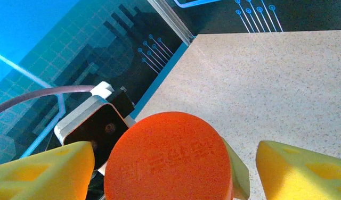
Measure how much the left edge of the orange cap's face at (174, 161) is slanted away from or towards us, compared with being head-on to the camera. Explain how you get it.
Normal (right, down, forward): (-0.18, -0.63, -0.75)
Result: 10° away from us
